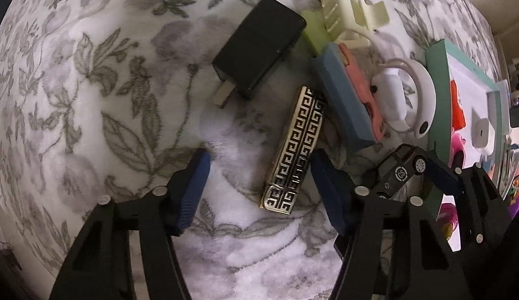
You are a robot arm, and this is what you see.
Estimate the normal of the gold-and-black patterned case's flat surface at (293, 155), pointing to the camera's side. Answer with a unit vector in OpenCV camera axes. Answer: (0.14, 0.07, -0.99)
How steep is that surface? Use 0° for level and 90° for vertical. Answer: 3 deg
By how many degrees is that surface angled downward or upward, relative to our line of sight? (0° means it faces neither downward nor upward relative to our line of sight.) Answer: down by 5 deg
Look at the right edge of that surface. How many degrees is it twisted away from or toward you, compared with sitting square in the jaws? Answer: away by 7 deg
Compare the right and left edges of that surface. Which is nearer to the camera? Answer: left
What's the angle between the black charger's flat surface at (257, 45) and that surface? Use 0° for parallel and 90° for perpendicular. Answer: 8 deg
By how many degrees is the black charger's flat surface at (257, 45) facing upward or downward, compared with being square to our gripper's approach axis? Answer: up by 20 deg
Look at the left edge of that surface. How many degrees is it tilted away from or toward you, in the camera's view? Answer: toward by 2 deg
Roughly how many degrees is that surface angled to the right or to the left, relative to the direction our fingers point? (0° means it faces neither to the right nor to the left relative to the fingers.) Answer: right by 2 deg
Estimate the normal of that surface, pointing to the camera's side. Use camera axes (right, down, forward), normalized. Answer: (0.04, 0.17, -0.98)
